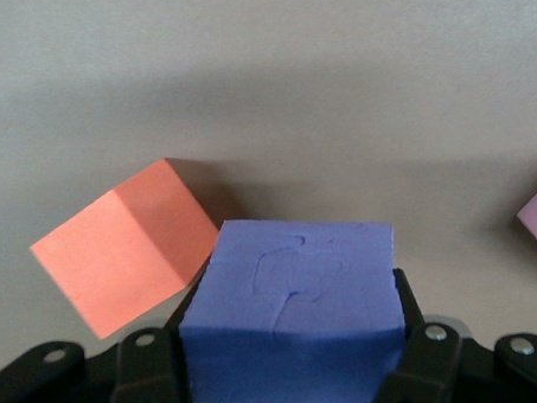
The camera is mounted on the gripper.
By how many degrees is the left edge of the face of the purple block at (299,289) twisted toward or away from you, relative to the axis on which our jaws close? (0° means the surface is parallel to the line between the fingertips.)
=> 2° toward me
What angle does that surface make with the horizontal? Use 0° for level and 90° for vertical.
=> 78°
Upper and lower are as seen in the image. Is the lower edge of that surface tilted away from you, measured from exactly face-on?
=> No
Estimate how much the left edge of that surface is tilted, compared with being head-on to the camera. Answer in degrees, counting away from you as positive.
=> 2
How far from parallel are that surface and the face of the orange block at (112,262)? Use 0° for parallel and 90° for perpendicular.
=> 77°
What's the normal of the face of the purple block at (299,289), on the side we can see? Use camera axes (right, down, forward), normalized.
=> (-0.05, -0.84, -0.54)
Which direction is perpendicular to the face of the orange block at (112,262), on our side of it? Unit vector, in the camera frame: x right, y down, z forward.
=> (-0.23, 0.34, -0.91)
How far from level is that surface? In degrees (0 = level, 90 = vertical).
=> 1°
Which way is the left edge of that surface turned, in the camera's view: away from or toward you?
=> Away from me
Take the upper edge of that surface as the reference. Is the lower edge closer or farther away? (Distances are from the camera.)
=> Farther away
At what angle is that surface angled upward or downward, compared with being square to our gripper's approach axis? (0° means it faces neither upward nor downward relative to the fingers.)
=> 3° downward
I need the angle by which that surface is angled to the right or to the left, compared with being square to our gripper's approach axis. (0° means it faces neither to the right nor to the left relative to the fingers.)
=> 6° to the left
